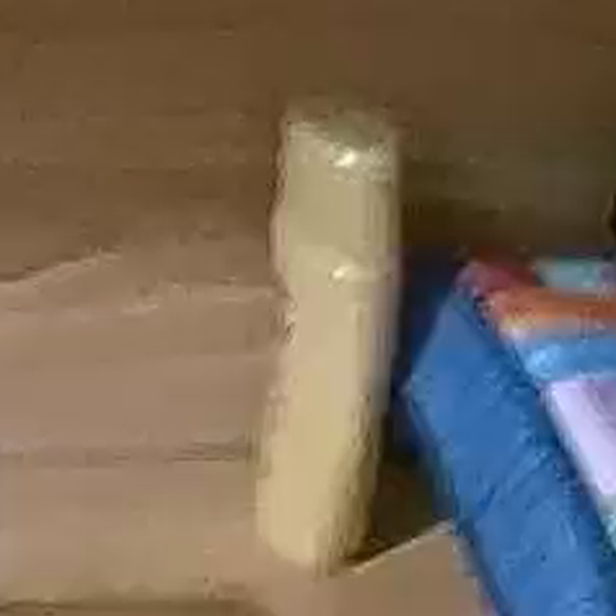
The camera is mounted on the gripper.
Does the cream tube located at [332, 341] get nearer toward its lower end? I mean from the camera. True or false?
False
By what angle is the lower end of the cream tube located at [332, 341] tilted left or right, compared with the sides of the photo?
4° left
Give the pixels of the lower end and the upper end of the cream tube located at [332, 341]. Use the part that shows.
[308, 573] and [342, 109]
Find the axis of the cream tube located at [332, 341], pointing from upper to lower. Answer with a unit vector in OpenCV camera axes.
[-0.07, 0.88, 0.47]
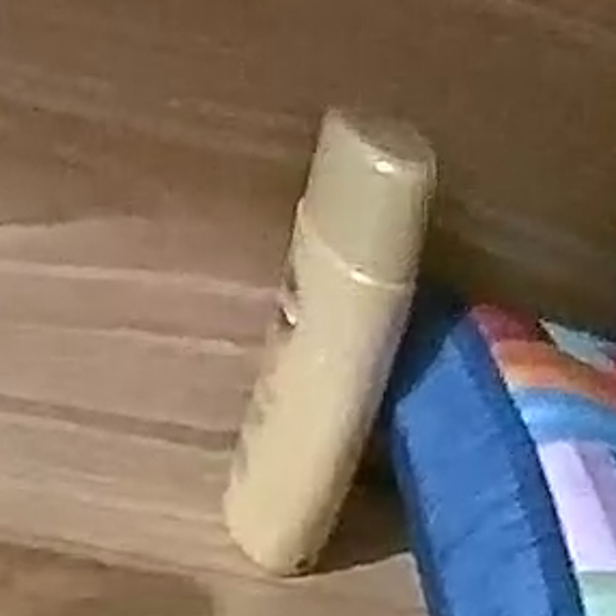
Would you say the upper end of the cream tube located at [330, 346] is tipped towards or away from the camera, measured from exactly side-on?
Towards
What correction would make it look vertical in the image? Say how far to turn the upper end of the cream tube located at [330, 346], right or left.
Turn it 16° left
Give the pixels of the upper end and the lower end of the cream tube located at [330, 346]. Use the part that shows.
[384, 118] and [259, 571]
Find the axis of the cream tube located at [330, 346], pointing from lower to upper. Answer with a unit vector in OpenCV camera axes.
[0.26, -0.86, -0.44]
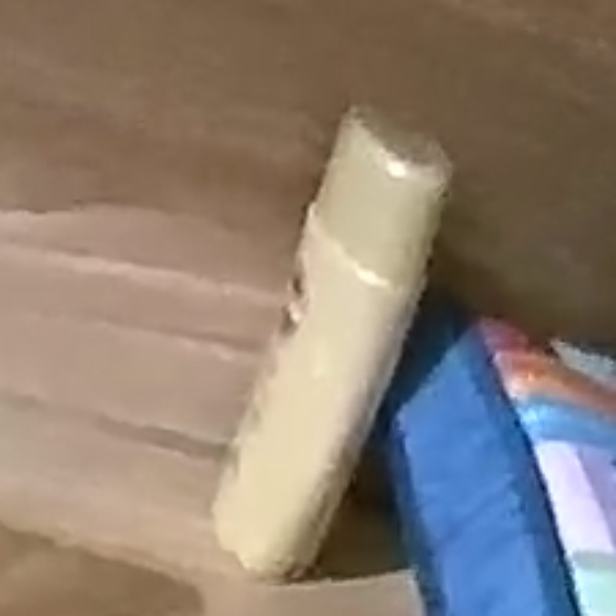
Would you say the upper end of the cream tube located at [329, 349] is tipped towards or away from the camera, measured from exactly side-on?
Towards
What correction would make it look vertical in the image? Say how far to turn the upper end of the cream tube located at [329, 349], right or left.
Turn it 18° left
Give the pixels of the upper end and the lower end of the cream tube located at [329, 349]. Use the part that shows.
[397, 124] and [249, 571]
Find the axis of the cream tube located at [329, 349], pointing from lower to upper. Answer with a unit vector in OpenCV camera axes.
[0.30, -0.87, -0.39]
